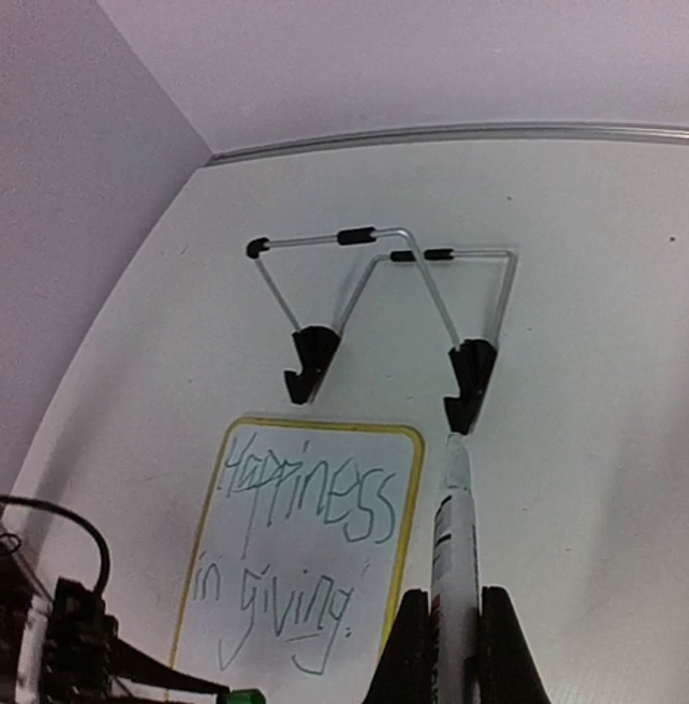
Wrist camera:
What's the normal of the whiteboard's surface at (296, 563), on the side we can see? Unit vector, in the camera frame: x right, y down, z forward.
[-0.48, -0.49, -0.72]
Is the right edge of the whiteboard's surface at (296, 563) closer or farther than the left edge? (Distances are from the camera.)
Closer
